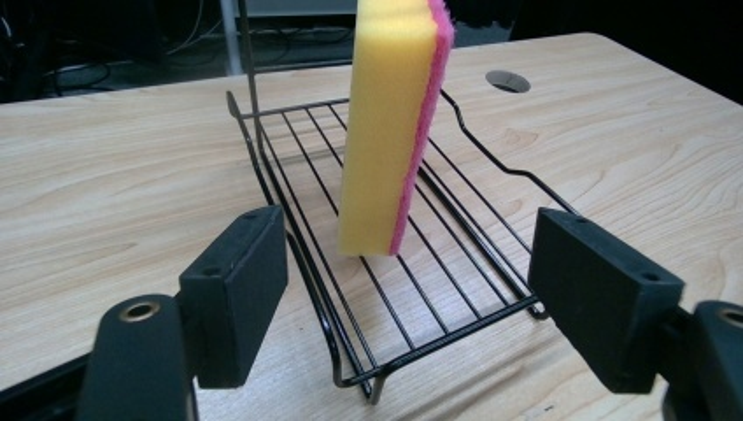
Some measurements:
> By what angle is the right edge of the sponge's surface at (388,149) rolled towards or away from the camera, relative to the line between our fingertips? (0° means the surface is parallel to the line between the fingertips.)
8 degrees towards
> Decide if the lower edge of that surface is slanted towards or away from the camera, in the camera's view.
Away
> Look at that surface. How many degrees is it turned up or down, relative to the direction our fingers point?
26 degrees down
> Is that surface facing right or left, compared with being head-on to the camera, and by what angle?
7 degrees left
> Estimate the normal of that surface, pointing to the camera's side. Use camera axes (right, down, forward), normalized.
x=-0.13, y=0.69, z=-0.71
